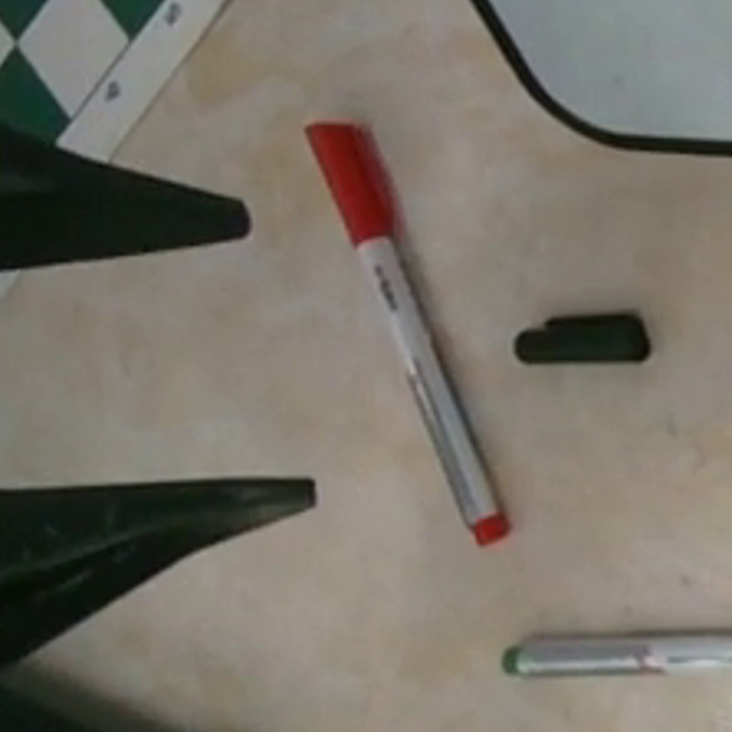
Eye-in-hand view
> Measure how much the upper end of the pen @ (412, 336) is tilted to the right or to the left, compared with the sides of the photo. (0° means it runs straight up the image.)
Left by 21 degrees
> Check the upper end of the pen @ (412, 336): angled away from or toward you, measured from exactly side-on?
Away
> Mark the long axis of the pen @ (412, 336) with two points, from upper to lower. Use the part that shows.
(331, 120) and (490, 544)
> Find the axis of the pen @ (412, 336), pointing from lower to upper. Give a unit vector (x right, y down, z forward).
(-0.31, -0.92, 0.24)
